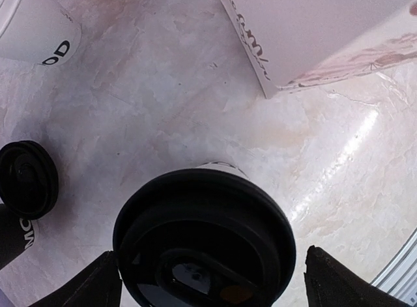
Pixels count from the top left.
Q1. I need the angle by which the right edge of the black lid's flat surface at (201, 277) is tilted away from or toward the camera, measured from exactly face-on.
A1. Toward by 10 degrees.

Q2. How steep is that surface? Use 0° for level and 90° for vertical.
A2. 3 degrees.

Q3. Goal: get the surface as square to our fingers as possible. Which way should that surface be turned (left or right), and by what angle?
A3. Turn it right by 6 degrees.

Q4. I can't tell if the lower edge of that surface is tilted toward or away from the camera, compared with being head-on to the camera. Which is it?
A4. Away.

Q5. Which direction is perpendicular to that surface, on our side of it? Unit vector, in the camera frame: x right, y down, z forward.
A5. x=-0.11, y=0.12, z=-0.99

